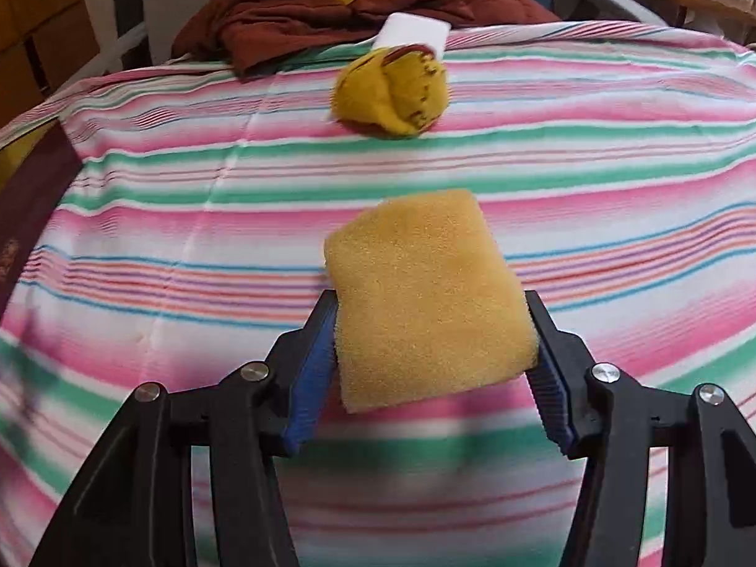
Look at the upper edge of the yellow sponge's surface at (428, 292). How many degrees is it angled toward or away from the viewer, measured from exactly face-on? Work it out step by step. Normal (right, down, forward): x=-0.28, y=-0.44, z=-0.85
Result: Away by 25°
